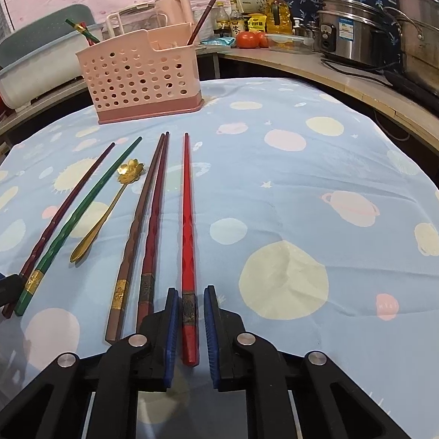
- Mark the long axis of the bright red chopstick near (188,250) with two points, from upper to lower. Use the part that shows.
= (187,132) and (190,367)
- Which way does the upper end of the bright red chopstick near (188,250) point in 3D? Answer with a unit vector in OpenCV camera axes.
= x=-0.10, y=-0.71, z=0.70
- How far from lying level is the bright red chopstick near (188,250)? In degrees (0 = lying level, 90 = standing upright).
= 1°
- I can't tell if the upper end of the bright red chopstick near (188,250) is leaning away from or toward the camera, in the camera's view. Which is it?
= away
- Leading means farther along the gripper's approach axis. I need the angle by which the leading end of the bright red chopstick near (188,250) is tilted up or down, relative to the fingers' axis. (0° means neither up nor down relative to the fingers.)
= up by 35°
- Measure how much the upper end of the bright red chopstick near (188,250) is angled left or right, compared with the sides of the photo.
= left by 1°
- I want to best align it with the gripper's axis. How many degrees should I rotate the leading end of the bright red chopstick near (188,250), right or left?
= turn it right by 1°
